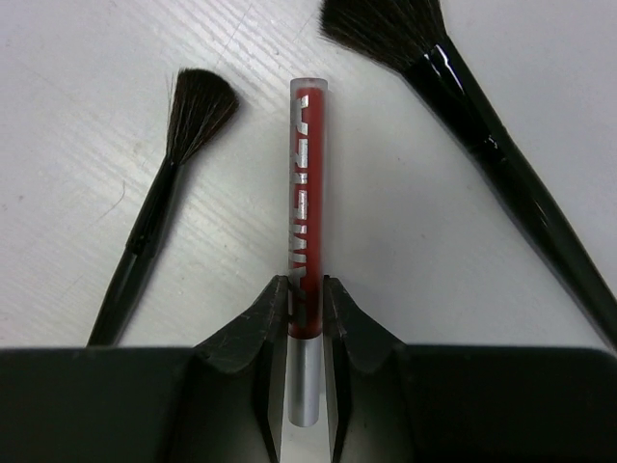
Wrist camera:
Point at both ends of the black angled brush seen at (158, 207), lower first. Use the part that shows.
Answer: (101, 348) and (213, 73)
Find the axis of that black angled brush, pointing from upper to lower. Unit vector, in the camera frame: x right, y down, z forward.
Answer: [-0.46, 0.84, 0.28]
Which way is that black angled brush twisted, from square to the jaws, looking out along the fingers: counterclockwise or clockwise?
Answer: clockwise
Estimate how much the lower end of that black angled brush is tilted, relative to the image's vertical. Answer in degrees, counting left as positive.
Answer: 22
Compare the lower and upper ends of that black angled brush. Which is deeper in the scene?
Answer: the lower end
